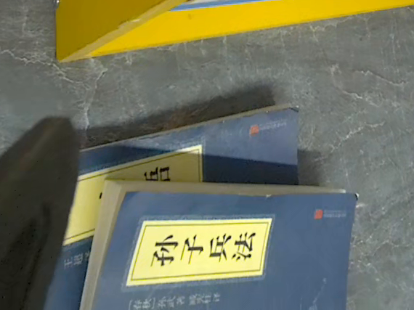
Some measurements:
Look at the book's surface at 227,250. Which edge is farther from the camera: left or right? the right edge
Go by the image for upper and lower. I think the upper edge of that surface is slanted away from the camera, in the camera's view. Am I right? no
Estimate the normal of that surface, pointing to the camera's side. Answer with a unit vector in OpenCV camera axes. x=0.47, y=0.27, z=-0.84
